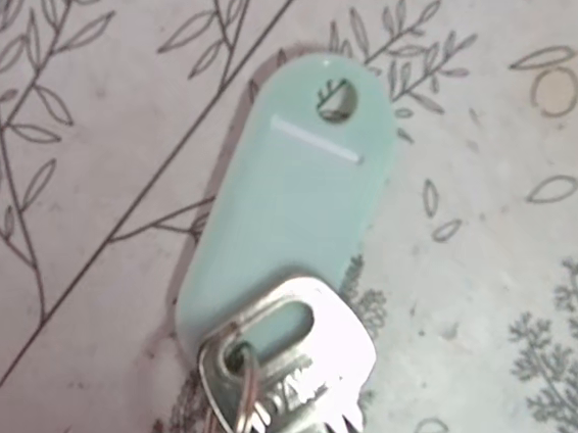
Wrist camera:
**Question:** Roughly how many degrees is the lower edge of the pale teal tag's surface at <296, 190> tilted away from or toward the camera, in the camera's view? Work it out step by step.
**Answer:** Normal (right, down, forward): (0.20, 0.15, -0.97)
Result: 7° away.

